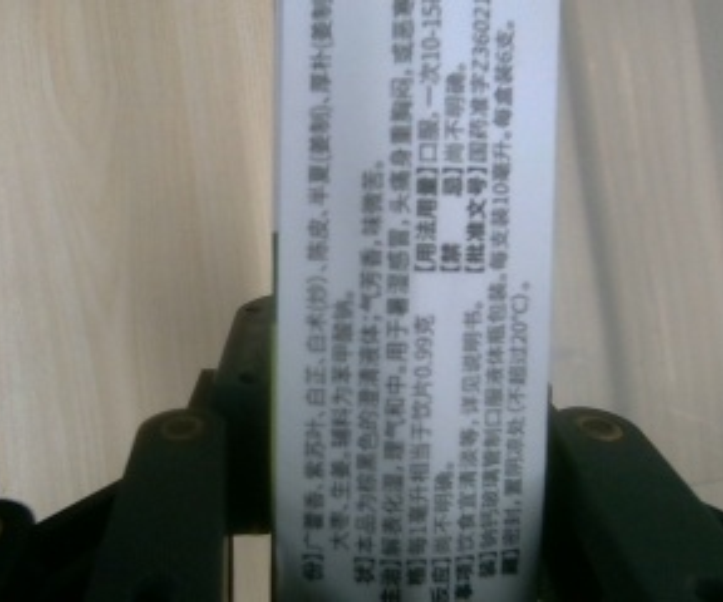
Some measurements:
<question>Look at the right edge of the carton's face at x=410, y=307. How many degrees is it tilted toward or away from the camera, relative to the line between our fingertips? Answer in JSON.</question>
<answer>{"direction": "away", "degrees": 5}</answer>
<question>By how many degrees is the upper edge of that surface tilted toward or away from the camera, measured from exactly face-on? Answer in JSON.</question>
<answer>{"direction": "toward", "degrees": 5}</answer>
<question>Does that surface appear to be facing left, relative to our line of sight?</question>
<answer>no</answer>
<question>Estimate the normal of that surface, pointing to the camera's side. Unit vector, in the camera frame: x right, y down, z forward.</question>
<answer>[0.20, 0.08, -0.98]</answer>
